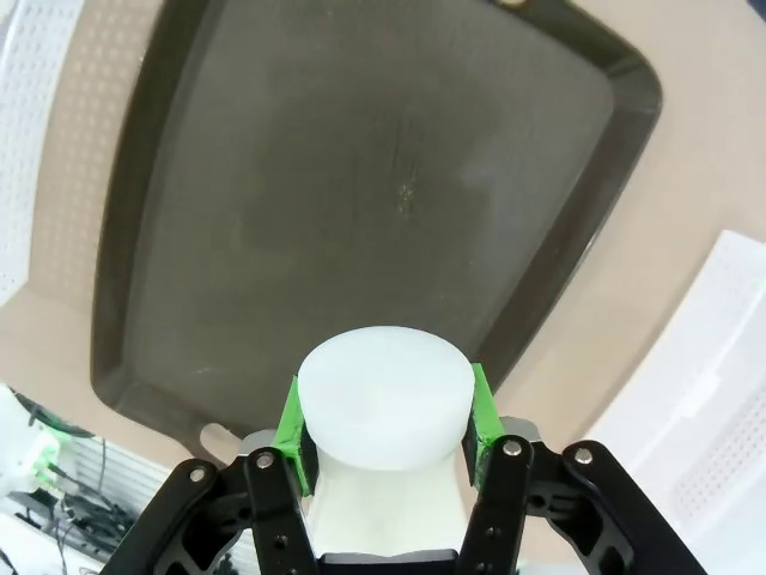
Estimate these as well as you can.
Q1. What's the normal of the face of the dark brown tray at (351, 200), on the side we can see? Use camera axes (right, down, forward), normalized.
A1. (0.01, 0.42, -0.91)

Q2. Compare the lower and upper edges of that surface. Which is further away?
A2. Lower

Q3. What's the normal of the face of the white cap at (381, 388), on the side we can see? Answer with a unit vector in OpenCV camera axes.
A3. (-0.01, -0.86, -0.50)

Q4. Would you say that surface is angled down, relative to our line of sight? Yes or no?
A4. No

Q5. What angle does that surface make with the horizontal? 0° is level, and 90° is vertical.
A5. 85°

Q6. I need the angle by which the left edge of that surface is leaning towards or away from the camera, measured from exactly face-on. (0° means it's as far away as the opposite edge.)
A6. Away by 1°

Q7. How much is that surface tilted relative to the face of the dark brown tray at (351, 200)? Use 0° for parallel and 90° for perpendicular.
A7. 85°

